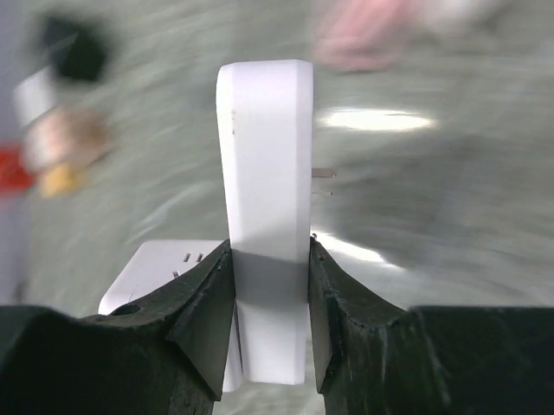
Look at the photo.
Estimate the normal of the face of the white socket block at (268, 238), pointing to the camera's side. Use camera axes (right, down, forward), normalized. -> x=-0.11, y=0.47, z=-0.88
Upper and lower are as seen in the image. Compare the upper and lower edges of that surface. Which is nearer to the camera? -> Upper
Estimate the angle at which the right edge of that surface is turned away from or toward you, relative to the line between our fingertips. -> Toward by 5°
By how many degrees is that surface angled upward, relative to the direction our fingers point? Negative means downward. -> 22
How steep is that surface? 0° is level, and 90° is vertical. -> 34°
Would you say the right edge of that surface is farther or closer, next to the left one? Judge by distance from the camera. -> Closer
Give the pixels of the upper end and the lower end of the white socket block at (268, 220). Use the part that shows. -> (262, 60) and (276, 385)
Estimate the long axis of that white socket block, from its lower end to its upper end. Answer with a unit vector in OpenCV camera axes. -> x=-0.03, y=-0.88, z=-0.47
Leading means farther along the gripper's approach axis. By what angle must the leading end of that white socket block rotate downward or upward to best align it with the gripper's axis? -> Turn it down by 67°
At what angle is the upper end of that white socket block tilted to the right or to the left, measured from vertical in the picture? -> Left by 2°
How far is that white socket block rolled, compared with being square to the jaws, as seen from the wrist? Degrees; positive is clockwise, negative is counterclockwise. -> -1
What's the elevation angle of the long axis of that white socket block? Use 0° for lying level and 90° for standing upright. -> 17°
